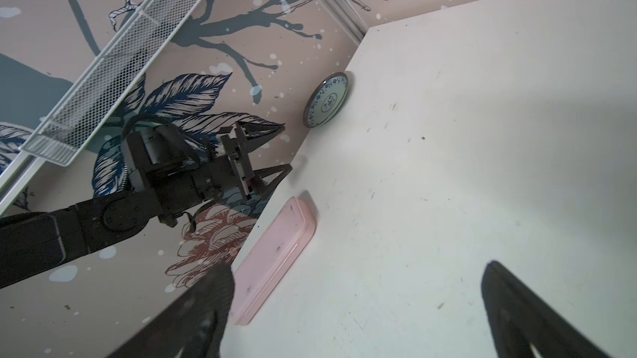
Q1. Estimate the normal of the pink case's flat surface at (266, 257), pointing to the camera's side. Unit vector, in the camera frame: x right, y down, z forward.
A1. x=-0.72, y=-0.39, z=-0.57

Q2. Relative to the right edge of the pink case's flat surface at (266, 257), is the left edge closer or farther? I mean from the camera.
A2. farther

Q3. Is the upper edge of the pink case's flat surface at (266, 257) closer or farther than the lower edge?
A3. farther

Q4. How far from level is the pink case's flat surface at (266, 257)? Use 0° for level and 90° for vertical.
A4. 1 deg

